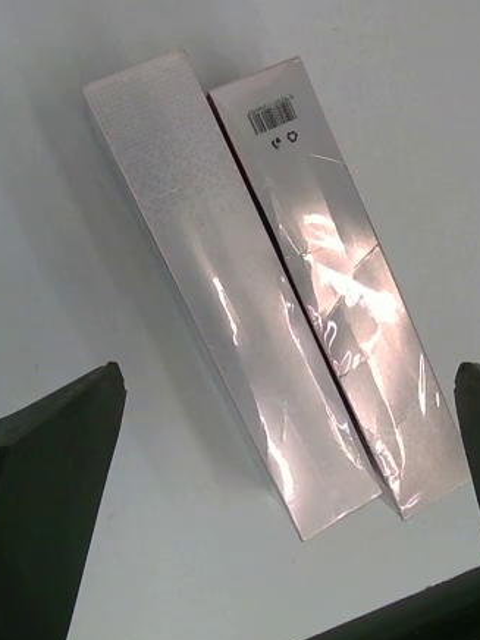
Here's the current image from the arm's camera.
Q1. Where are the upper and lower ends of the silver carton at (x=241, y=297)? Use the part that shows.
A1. (x=131, y=66) and (x=346, y=517)

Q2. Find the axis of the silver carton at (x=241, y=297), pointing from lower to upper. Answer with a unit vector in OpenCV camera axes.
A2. x=-0.43, y=-0.89, z=-0.15

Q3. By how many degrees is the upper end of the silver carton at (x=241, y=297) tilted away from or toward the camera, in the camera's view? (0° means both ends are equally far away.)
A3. 8° toward

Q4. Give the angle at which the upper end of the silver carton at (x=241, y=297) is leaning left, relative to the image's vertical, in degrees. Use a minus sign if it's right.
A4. 26

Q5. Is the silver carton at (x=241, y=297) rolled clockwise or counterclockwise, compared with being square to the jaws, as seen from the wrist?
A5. Counterclockwise

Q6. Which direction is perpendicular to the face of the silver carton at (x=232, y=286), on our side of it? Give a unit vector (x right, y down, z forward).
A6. x=0.18, y=0.07, z=-0.98

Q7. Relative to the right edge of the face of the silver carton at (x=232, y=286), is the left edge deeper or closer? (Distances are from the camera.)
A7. Closer

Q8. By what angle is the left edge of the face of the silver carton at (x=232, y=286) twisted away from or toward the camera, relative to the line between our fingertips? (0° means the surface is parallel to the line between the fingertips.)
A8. 16° toward

